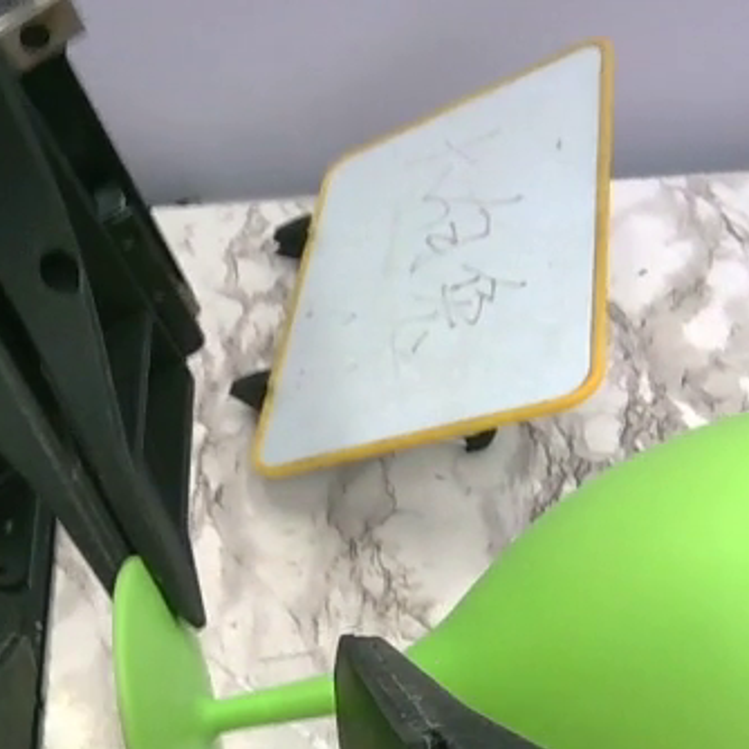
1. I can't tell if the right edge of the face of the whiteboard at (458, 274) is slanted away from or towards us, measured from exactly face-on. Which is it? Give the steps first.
Normal (right, down, forward): [-0.49, -0.62, -0.61]
Result: Towards
